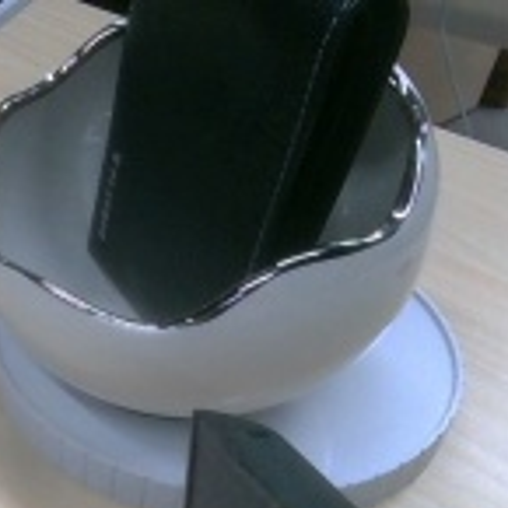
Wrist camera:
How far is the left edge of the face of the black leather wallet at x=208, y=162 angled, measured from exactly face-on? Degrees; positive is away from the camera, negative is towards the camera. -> 56
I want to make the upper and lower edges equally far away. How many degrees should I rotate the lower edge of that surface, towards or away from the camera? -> Turn it 1 degree towards the camera.
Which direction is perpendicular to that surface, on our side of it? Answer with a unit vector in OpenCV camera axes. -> (-0.80, 0.06, -0.60)
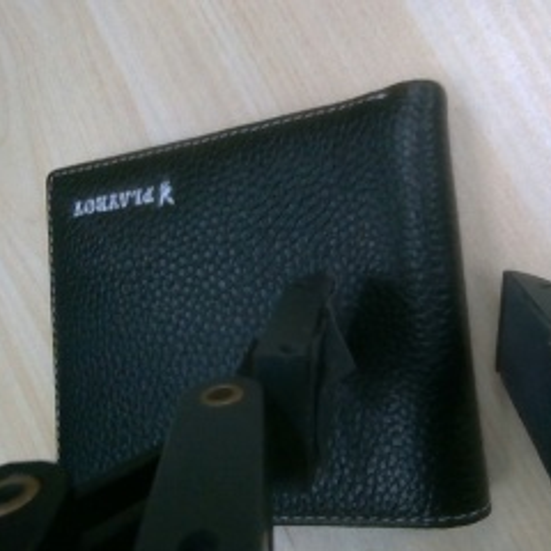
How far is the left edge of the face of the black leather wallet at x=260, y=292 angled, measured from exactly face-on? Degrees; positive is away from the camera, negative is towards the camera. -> 28
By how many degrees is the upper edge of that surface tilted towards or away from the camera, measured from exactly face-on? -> 0 degrees.
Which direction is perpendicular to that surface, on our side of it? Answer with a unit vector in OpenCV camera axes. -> (-0.44, -0.02, -0.90)
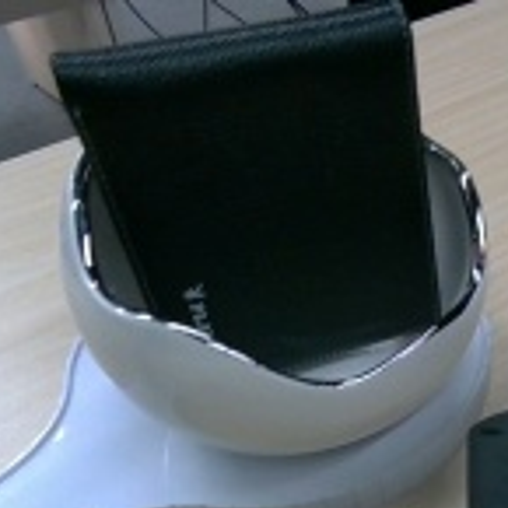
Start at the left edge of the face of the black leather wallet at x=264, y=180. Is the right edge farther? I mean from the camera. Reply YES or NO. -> YES
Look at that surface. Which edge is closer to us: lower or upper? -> Upper.
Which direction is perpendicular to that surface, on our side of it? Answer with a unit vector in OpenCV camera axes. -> (0.20, 0.40, -0.89)
